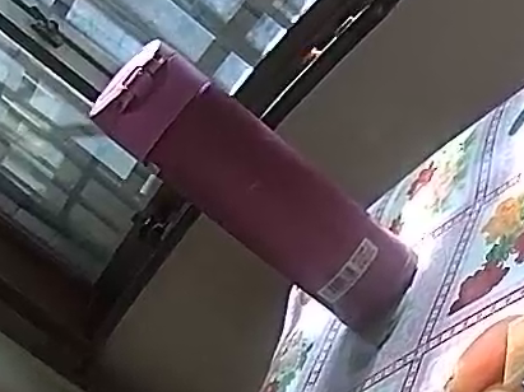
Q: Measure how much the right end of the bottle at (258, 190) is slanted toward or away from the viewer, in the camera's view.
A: Away by 5°.
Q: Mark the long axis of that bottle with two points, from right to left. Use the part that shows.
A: (401, 311) and (119, 70)
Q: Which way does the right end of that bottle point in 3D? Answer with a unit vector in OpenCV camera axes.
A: (0.76, 0.65, 0.08)
